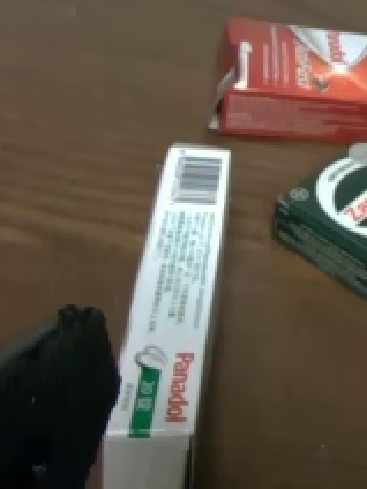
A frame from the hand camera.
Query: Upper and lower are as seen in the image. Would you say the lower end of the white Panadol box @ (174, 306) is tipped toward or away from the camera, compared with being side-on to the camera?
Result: Toward
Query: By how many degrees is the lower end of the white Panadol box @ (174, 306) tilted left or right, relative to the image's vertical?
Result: Left by 10 deg
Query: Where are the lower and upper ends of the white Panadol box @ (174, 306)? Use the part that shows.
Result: (143, 488) and (201, 146)
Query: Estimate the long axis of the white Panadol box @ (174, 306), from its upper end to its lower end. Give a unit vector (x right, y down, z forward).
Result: x=-0.10, y=0.71, z=-0.70
